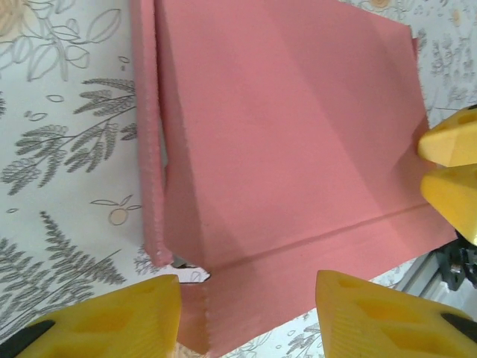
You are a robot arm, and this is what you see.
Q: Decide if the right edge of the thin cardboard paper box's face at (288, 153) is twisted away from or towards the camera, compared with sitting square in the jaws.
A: Away
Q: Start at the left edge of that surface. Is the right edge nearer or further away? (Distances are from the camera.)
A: Further away
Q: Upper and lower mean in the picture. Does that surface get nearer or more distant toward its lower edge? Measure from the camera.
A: Nearer
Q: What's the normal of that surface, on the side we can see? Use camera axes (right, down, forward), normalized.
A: x=0.50, y=-0.17, z=-0.85
